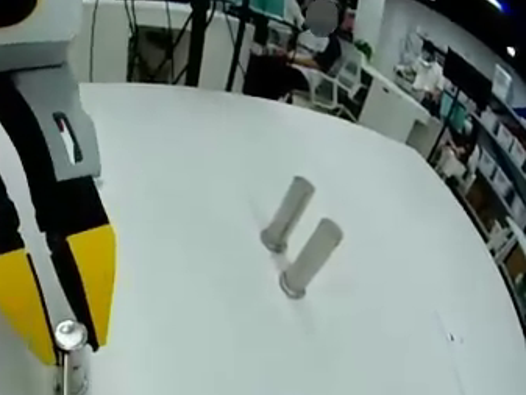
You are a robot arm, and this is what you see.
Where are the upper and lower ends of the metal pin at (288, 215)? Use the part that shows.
(306, 181) and (268, 248)
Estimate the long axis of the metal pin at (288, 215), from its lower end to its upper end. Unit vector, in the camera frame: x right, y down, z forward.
(0.41, -0.76, -0.50)
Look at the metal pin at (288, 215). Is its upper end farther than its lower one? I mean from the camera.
no
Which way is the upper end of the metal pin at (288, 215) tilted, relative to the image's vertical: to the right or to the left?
to the right
